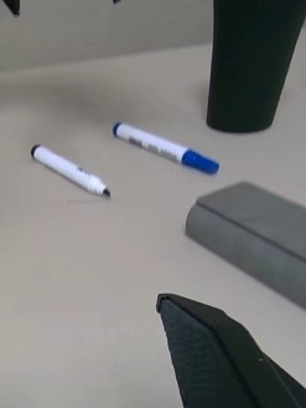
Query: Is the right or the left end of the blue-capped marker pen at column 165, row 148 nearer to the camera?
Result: Right.
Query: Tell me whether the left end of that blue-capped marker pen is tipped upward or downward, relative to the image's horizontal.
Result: Up.
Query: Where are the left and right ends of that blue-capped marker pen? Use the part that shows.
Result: column 113, row 127 and column 218, row 169
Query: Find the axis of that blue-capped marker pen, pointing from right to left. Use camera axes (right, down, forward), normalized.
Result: [-0.67, -0.38, 0.63]
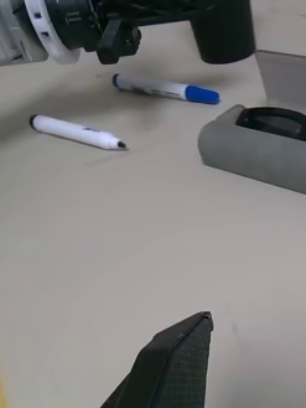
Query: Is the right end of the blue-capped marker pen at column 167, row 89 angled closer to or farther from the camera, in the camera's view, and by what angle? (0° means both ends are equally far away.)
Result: Closer by 45°.
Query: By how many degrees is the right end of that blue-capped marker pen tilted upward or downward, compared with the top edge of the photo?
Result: Down by 10°.
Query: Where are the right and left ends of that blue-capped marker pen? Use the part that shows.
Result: column 219, row 98 and column 113, row 80
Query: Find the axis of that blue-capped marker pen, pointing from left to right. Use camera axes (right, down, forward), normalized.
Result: [0.69, 0.20, -0.70]
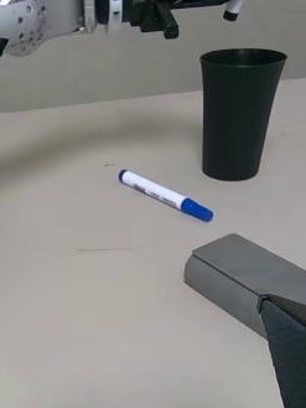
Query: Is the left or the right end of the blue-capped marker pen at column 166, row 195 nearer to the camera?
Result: Right.
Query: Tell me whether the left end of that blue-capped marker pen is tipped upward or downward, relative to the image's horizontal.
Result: Up.
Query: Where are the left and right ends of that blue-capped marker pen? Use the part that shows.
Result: column 119, row 173 and column 212, row 218
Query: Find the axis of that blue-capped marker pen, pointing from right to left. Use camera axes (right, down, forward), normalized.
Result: [-0.67, -0.34, 0.66]
